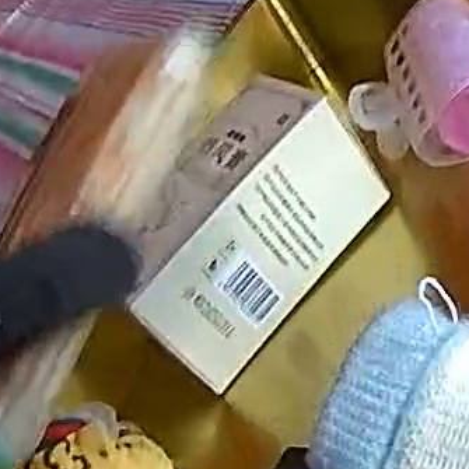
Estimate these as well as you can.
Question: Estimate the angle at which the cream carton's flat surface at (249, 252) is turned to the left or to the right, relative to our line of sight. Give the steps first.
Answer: Normal (right, down, forward): x=0.47, y=0.25, z=-0.84
Result: Right by 30°.

